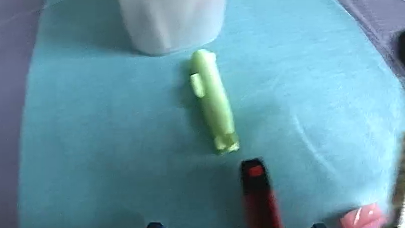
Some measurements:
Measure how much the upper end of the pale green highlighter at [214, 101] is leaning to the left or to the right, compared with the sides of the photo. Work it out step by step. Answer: Ends: upper [197, 50]; lower [230, 152]
Result: to the left by 18 deg
